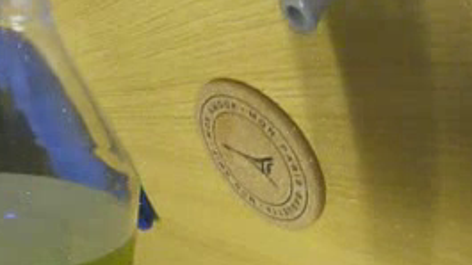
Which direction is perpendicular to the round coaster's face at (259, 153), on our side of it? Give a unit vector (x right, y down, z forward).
x=-0.71, y=0.51, z=-0.48
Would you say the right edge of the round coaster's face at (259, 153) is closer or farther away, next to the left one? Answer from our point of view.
Closer
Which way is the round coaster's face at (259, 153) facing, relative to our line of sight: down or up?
Down
